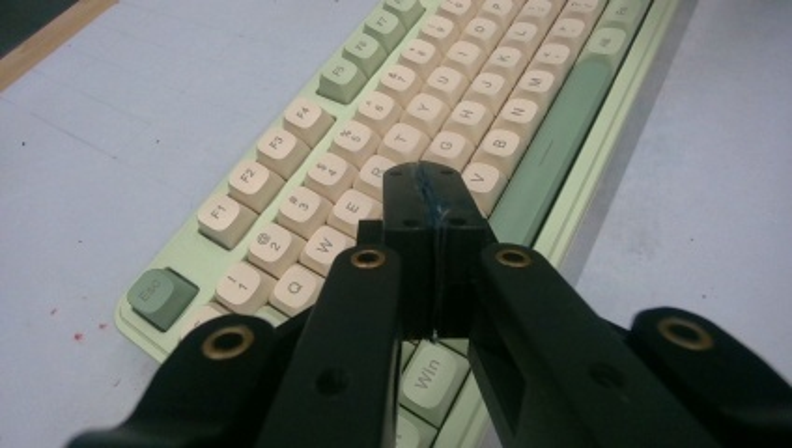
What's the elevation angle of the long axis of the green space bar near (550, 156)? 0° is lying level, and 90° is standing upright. 0°
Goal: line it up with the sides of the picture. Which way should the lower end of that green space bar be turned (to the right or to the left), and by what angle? turn it to the right by 28°
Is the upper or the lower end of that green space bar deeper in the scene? the upper end
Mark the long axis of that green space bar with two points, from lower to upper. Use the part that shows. (505, 242) and (602, 58)
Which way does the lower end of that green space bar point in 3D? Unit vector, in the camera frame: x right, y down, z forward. (-0.52, 0.78, -0.34)
